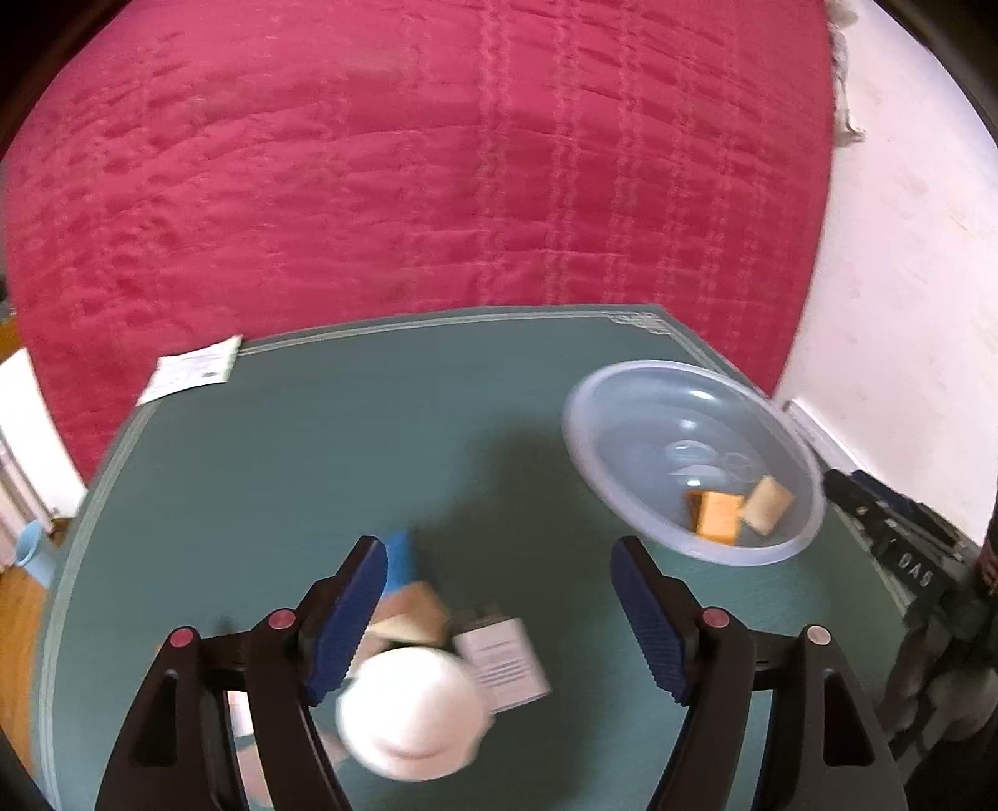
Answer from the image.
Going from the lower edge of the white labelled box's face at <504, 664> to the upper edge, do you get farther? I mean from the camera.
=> yes
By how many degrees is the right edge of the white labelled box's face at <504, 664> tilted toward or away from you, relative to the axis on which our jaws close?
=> away by 6°
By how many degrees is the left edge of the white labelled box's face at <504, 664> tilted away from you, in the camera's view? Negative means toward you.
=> -7
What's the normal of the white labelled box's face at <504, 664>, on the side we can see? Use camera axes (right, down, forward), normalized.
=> (0.11, -0.79, -0.60)
